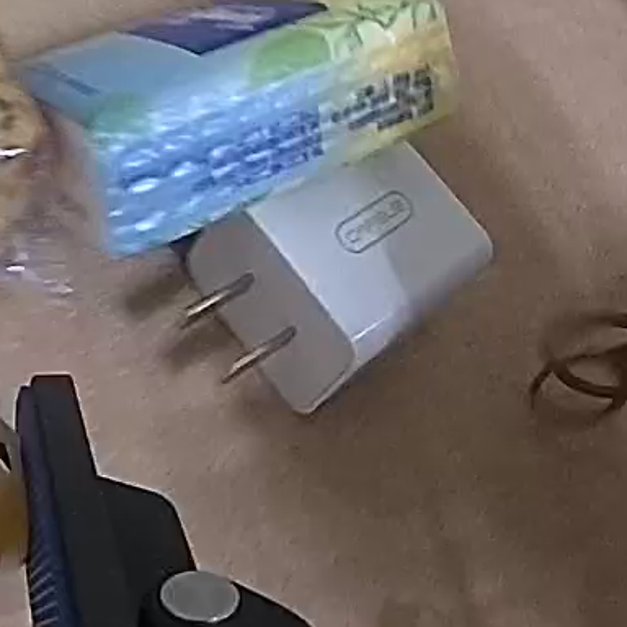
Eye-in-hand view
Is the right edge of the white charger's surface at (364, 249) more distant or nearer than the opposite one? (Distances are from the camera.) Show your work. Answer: Normal (right, down, forward): x=0.48, y=-0.38, z=-0.79
Result: more distant
